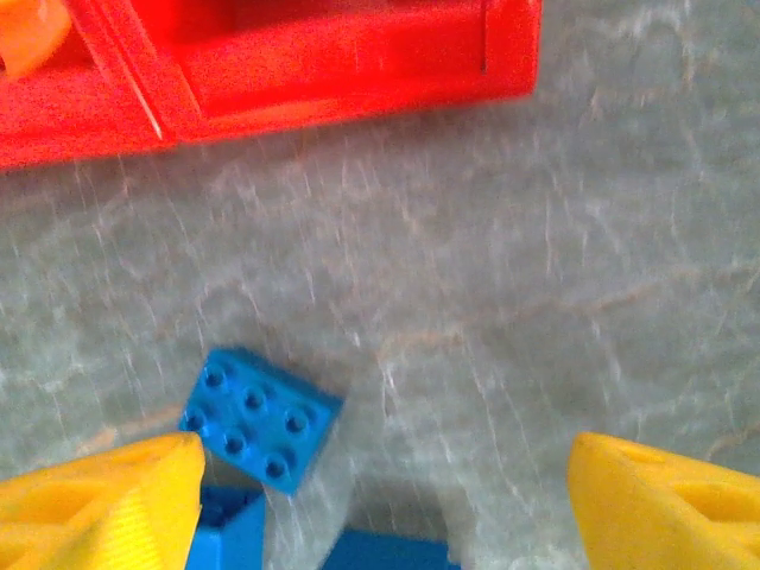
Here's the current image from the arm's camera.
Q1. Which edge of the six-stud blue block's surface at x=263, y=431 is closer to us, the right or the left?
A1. The right edge.

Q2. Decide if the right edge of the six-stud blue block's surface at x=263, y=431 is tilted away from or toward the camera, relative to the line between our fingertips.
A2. Toward the camera.

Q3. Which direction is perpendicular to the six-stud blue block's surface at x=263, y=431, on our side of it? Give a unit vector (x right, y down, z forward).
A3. (-0.17, -0.10, -0.98)

